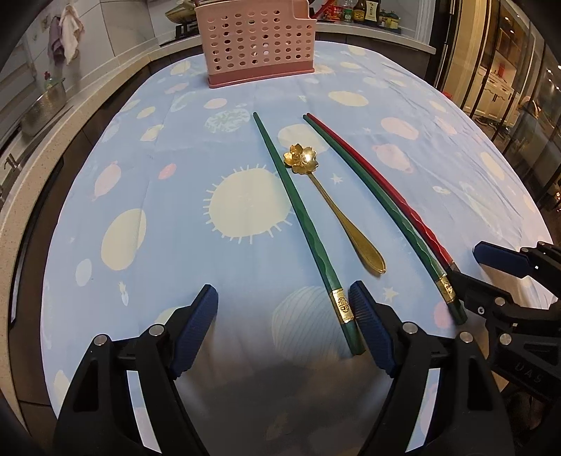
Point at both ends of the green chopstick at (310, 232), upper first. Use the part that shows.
(253, 112) and (360, 354)

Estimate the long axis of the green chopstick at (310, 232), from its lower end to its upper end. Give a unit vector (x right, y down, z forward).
[-0.30, -0.81, 0.50]

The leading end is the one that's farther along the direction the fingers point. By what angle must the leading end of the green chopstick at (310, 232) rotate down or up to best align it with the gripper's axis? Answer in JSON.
{"turn": "down", "degrees": 43}

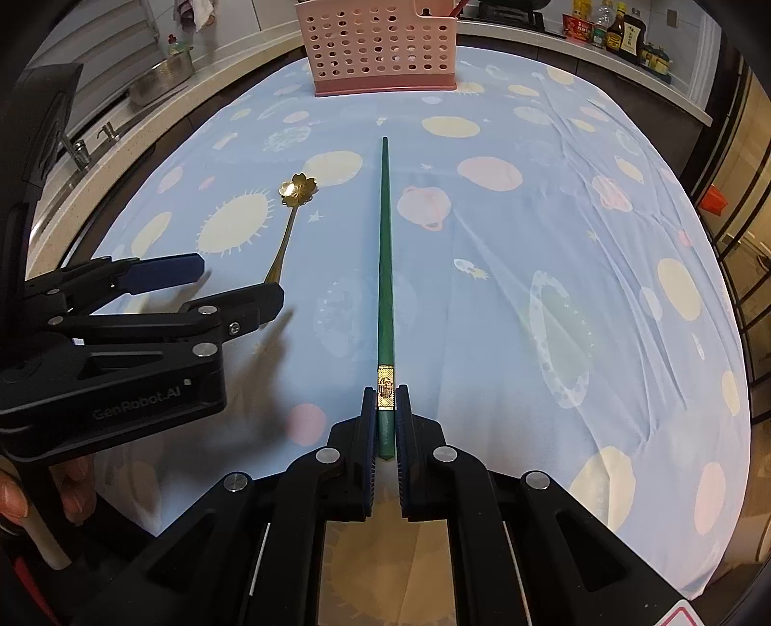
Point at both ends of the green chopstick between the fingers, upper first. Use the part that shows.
(385, 137) and (386, 459)

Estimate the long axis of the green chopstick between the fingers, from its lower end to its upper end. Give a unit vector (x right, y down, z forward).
[0.00, -0.87, 0.50]

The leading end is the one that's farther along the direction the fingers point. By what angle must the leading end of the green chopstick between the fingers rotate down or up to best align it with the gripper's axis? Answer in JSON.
{"turn": "down", "degrees": 47}

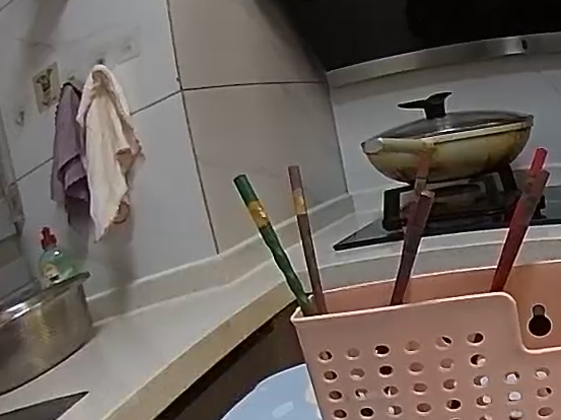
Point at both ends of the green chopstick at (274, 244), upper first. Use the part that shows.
(237, 175) and (311, 314)

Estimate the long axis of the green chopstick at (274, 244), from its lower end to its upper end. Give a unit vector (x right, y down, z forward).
[-0.47, -0.88, 0.09]

